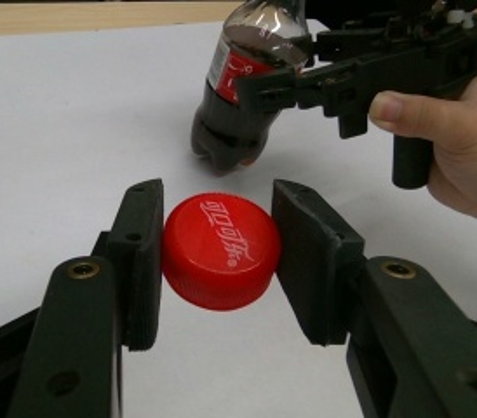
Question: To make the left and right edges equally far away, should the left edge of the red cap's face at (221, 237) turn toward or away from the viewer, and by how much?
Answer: turn it 11 degrees away from the viewer

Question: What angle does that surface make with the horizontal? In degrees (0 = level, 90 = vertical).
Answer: 12 degrees

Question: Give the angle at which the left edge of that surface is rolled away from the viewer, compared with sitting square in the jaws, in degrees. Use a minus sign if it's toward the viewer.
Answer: -5

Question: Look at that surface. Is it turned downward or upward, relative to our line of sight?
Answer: up

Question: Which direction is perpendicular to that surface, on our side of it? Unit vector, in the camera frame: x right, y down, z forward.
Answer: x=0.19, y=-0.66, z=-0.73

